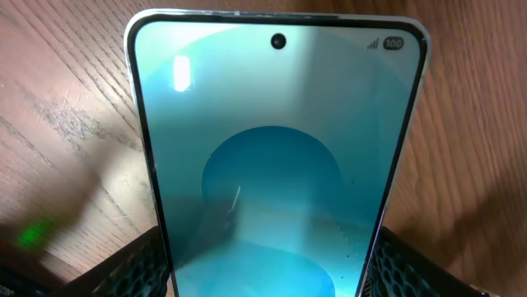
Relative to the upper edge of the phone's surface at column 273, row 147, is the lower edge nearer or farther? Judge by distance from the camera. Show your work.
Normal (right, down, forward): x=-0.01, y=0.42, z=-0.91
Result: Farther.
